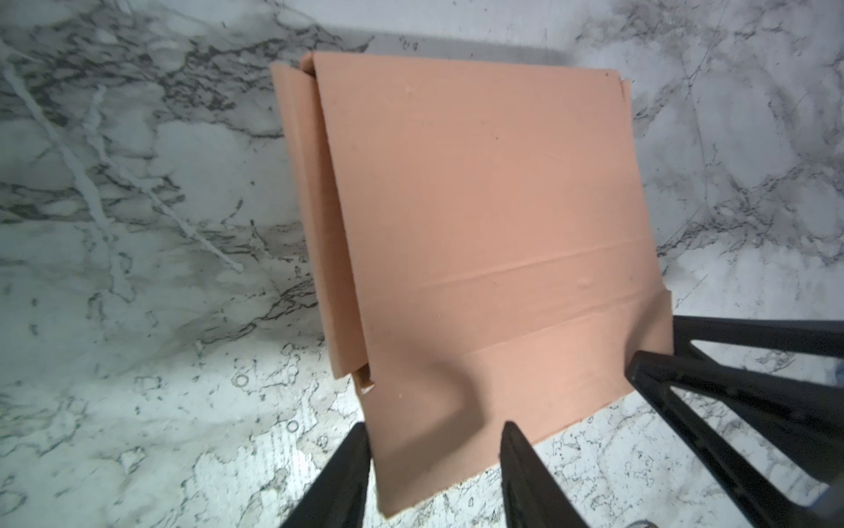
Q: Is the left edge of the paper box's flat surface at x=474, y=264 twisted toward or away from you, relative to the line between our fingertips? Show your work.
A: Normal (right, down, forward): [0.31, -0.10, -0.95]
Line between the fingertips: [1.00, 0.00, -0.03]
Result: toward
